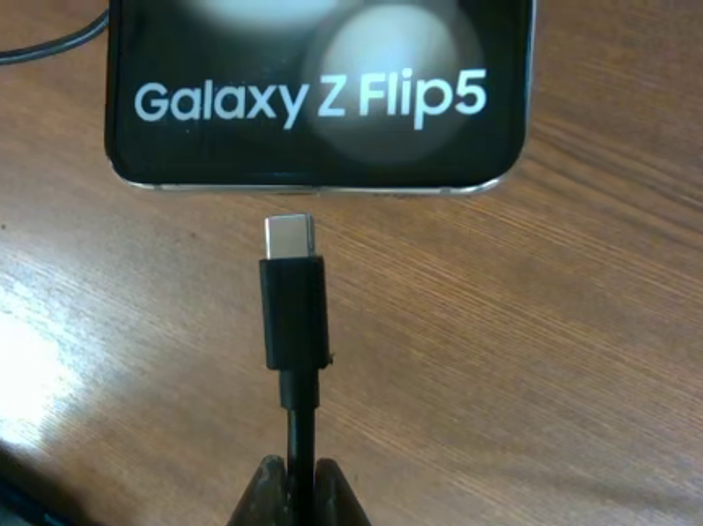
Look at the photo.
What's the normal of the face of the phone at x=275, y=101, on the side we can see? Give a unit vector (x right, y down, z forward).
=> x=-0.13, y=0.03, z=-0.99
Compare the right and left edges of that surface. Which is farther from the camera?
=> The left edge
